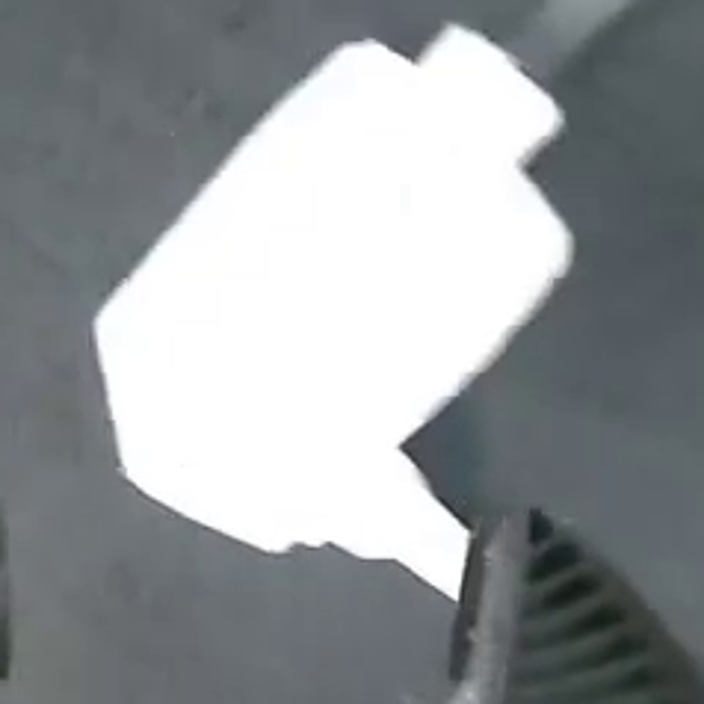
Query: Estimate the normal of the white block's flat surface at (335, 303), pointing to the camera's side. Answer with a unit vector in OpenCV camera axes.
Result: (0.08, 0.54, -0.84)
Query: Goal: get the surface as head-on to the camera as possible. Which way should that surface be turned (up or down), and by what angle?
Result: turn it up by 30 degrees
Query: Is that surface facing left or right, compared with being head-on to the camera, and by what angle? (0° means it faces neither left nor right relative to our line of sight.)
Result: right by 5 degrees
